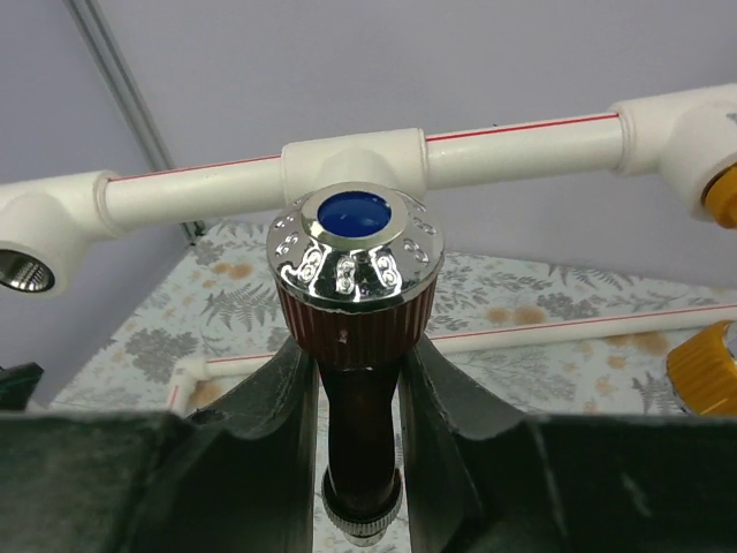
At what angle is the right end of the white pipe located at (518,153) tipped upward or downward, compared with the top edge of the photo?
6° up.
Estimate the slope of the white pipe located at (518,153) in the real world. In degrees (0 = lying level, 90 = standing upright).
1°.
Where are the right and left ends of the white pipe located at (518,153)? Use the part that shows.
(622,143) and (425,162)
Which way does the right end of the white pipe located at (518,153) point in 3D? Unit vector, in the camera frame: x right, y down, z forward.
x=0.99, y=-0.08, z=-0.09
